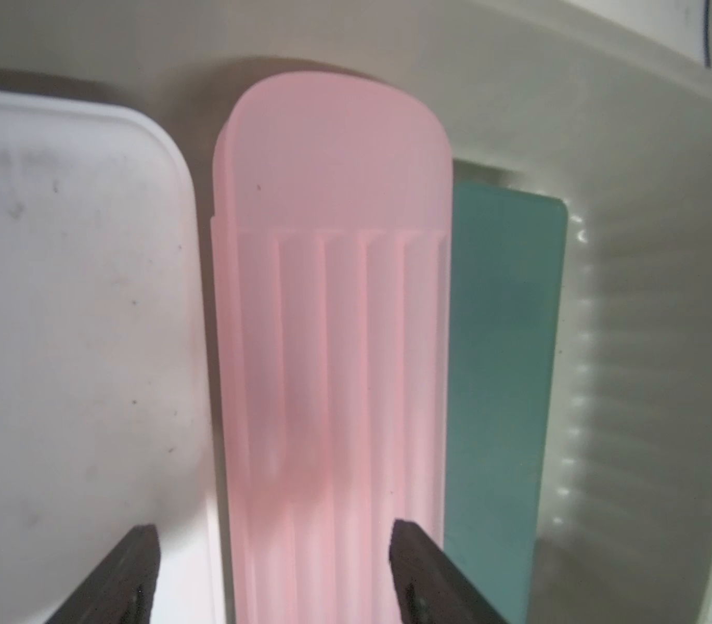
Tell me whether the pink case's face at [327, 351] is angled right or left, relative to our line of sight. right
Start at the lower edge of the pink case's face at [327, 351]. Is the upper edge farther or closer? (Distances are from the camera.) closer
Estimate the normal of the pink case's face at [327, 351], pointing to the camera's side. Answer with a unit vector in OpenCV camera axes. x=0.61, y=0.10, z=-0.79
